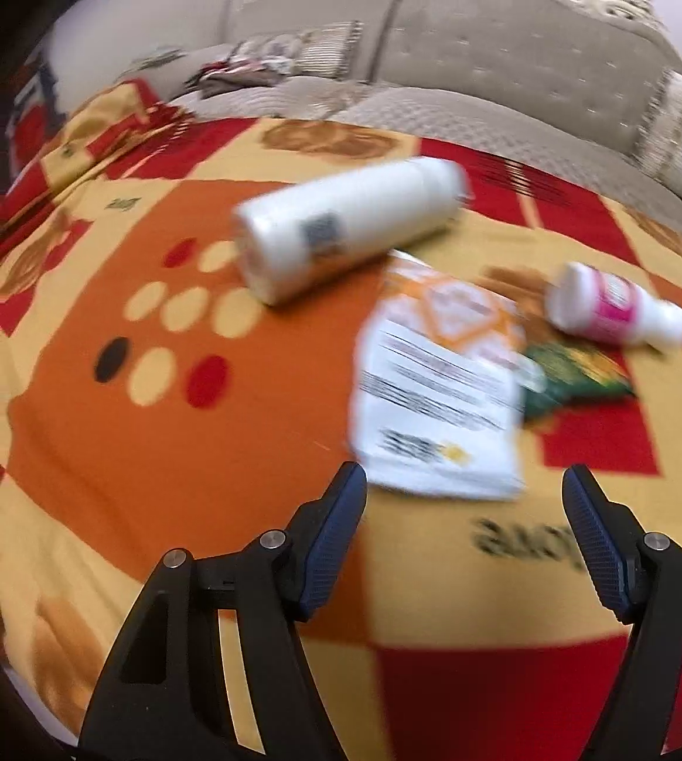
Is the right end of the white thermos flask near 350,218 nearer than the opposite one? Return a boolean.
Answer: false
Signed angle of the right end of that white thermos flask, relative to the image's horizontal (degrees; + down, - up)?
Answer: -22
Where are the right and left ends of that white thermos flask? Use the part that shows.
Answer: 466,179 and 240,270
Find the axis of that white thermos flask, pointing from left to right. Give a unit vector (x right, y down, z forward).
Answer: [0.77, -0.56, 0.32]
